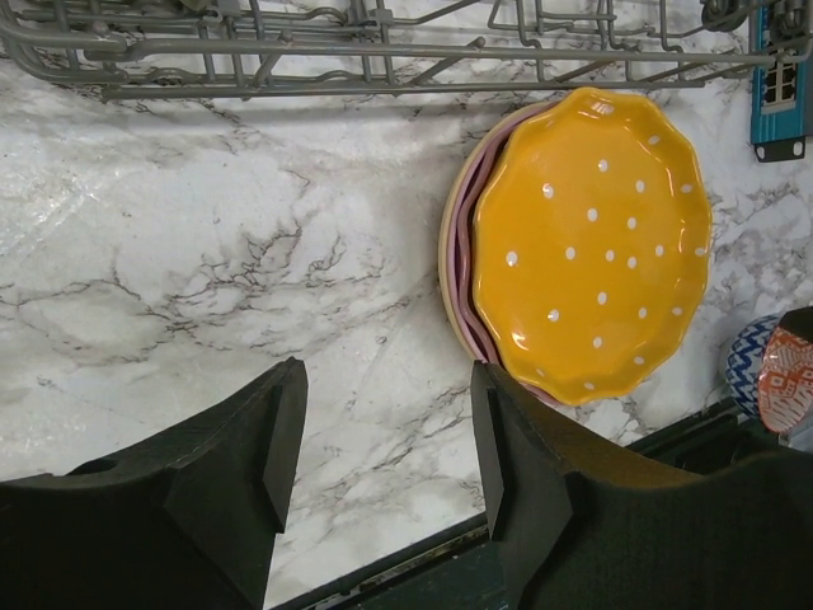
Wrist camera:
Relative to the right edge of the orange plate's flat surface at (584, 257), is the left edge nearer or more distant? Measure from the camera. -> nearer
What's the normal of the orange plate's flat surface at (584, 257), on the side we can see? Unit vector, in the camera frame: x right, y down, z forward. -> (0.41, 0.14, -0.90)
